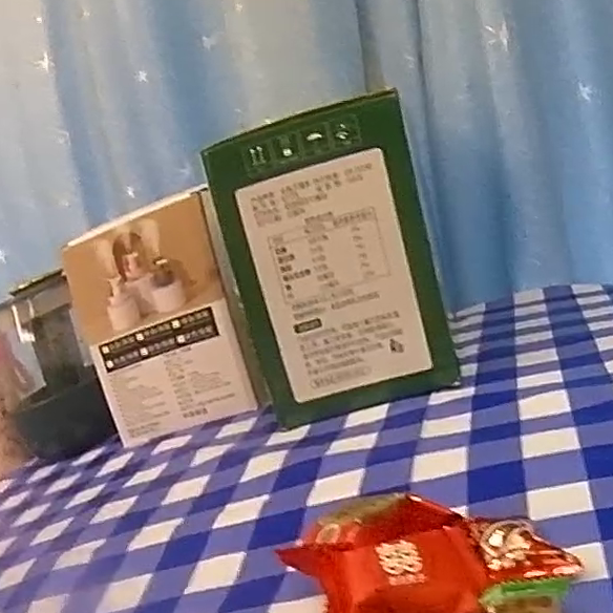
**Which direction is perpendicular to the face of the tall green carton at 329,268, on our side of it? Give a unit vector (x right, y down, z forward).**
x=-0.16, y=0.18, z=-0.97

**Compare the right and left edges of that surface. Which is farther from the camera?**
the left edge

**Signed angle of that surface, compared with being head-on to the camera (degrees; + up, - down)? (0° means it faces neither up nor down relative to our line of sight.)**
-8

